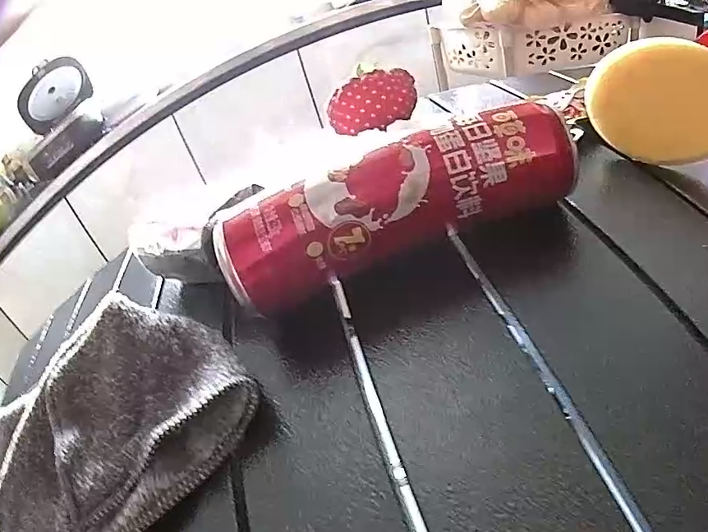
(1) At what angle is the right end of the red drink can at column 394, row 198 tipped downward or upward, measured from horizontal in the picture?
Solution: up by 23 degrees
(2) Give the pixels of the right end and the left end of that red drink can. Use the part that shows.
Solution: column 573, row 142 and column 228, row 285
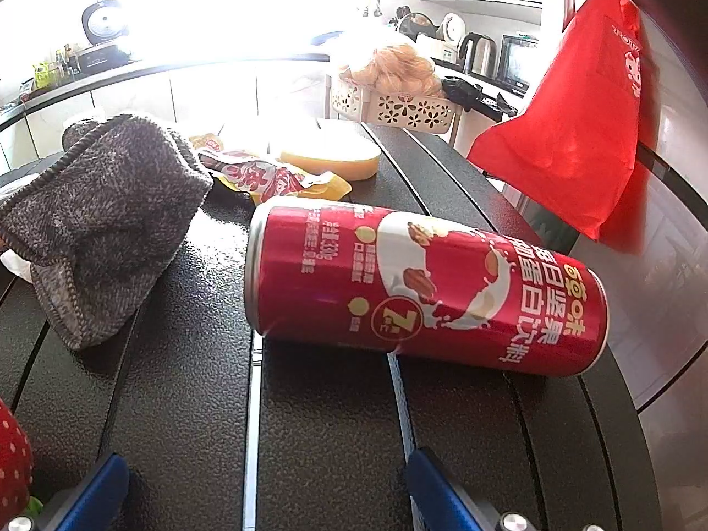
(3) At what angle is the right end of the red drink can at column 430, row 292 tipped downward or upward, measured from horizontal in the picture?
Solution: down by 14 degrees
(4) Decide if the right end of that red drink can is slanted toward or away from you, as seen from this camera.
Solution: away
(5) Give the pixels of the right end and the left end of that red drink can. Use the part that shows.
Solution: column 604, row 347 and column 246, row 257
